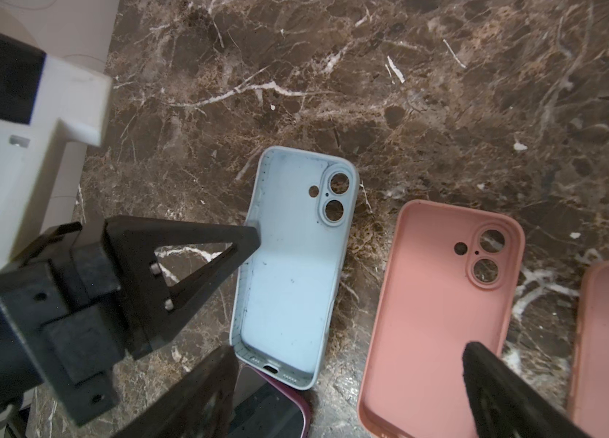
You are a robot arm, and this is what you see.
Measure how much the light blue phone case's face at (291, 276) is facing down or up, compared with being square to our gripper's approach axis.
26 deg up

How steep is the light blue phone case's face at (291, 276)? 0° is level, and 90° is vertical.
9 deg

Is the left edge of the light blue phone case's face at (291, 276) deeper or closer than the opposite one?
Deeper

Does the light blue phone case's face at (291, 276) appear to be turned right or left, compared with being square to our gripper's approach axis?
Left

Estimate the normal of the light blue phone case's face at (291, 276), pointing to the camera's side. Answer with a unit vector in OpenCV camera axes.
x=-0.48, y=0.02, z=-0.88

